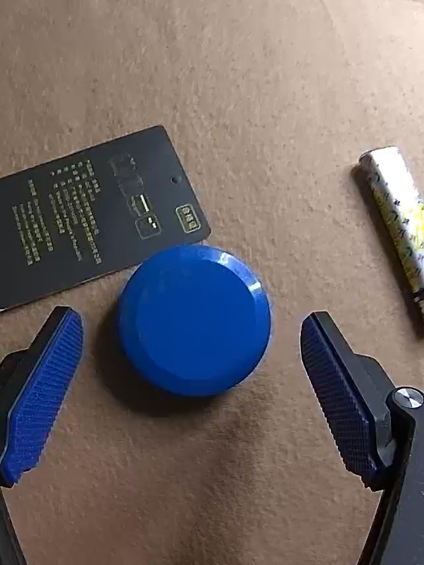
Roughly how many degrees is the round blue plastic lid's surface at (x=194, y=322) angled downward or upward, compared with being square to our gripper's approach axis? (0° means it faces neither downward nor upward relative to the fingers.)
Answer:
up by 38°
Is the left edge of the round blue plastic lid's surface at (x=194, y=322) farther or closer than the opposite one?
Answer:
closer
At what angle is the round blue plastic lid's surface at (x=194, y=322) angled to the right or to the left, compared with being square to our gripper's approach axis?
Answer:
right by 12°
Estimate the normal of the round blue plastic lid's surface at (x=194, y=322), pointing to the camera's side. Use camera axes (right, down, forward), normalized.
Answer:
x=0.23, y=-0.20, z=-0.95
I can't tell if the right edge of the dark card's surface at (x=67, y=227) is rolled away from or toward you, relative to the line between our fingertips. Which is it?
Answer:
away
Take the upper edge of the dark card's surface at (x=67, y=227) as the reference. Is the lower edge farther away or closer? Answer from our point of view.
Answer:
closer
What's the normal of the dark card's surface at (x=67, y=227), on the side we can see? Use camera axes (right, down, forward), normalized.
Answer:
x=0.20, y=-0.22, z=-0.96
